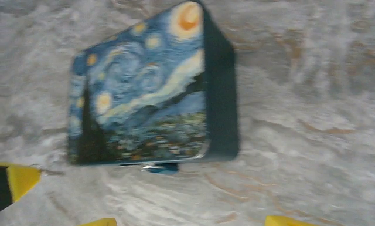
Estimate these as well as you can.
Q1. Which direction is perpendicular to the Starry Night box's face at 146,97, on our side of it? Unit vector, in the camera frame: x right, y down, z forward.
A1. x=-0.53, y=-0.20, z=-0.83

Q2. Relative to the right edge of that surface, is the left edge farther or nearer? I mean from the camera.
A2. farther

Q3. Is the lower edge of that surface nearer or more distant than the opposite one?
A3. nearer

